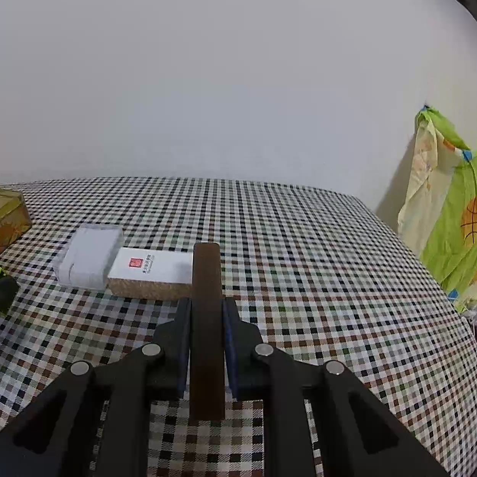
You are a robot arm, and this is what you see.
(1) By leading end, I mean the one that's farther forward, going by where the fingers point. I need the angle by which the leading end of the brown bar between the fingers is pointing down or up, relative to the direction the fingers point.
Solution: 42 degrees up
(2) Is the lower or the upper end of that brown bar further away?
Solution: upper
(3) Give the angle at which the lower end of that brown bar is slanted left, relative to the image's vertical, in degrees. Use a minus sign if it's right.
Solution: 0
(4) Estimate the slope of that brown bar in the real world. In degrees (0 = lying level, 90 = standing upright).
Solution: 21 degrees
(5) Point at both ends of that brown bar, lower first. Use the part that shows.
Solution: [206, 420] and [206, 243]
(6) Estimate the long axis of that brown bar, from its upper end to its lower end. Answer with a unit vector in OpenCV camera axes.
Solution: (0.08, 0.82, -0.57)
